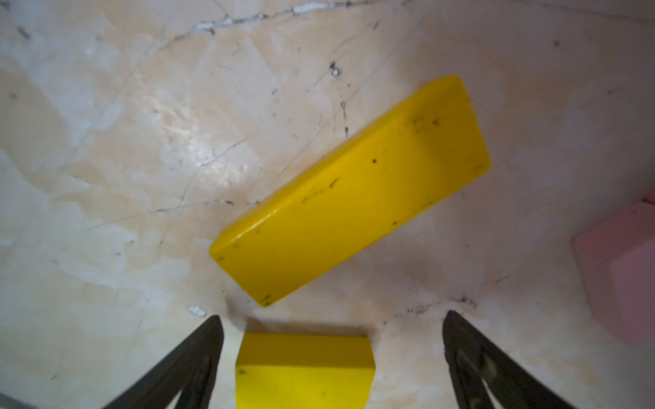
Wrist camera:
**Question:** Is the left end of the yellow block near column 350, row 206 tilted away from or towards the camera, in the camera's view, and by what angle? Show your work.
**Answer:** Ends: left column 227, row 285; right column 485, row 119
Axis, right to left (right, down, forward): [-0.84, 0.52, 0.15]
Result: away by 6 degrees

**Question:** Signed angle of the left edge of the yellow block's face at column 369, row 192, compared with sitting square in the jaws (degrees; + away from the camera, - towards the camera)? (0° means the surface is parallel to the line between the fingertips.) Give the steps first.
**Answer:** Normal (right, down, forward): [0.09, 0.41, -0.91]
Line between the fingertips: [1.00, 0.01, -0.01]
Result: -6

